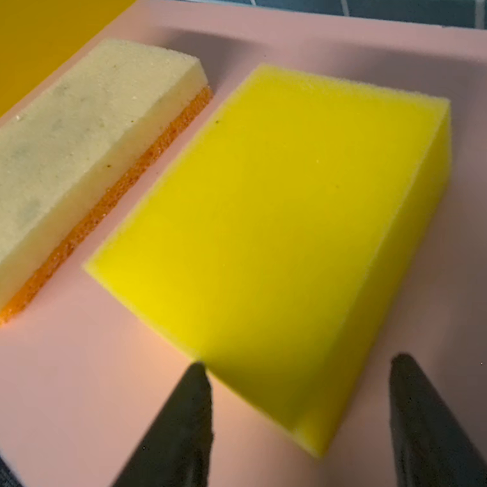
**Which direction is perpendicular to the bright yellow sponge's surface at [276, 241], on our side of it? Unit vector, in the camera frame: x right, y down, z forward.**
x=-0.31, y=-0.47, z=-0.83

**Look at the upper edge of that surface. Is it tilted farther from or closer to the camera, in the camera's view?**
farther

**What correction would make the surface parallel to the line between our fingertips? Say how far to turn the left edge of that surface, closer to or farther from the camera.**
turn it closer to the camera by 13°

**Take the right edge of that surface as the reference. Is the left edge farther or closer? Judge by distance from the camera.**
farther

